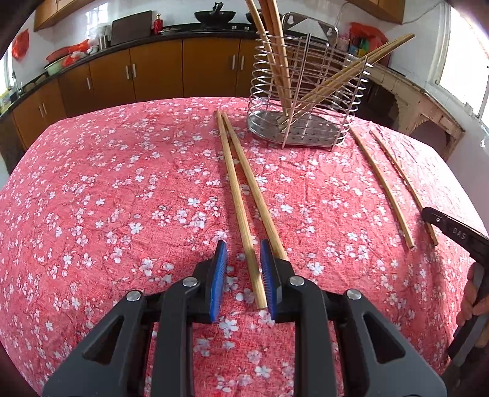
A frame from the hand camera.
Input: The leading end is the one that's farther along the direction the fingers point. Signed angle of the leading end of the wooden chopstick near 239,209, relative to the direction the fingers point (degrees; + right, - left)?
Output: -14
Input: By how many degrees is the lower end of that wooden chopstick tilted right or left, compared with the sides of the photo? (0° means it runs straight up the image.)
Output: Right by 13°.
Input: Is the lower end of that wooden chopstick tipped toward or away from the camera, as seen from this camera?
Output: Toward.
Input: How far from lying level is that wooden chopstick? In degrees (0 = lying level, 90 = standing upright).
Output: 0°.
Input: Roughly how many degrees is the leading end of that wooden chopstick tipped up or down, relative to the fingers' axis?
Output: Up by 37°.
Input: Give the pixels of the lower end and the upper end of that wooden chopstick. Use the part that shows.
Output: 263,308 and 217,110
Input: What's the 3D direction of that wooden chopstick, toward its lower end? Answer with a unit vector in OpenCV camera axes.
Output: (0.20, 0.77, -0.60)
